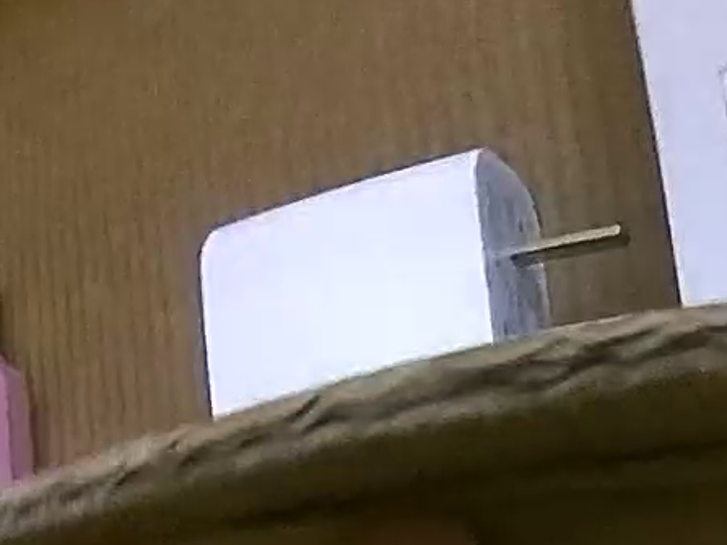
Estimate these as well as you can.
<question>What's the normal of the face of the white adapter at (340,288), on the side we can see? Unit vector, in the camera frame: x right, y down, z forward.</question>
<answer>(-0.46, -0.30, -0.84)</answer>
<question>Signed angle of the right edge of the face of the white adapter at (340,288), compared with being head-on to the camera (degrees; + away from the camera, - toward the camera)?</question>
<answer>-30</answer>
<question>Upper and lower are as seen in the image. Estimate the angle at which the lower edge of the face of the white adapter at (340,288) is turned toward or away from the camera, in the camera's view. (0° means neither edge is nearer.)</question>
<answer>19° toward the camera</answer>
